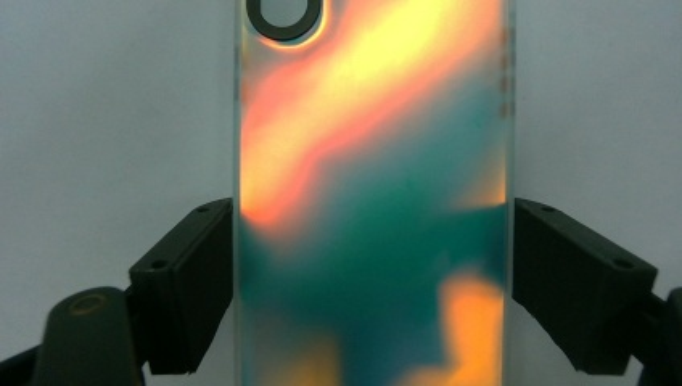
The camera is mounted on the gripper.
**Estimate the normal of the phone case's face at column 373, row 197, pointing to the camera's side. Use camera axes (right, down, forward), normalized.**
[0.01, 0.00, -1.00]

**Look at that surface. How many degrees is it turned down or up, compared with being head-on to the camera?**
1 deg down

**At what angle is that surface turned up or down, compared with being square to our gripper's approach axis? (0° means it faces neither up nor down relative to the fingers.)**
17 deg up

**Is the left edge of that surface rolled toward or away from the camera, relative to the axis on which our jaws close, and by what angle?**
1 deg toward the camera

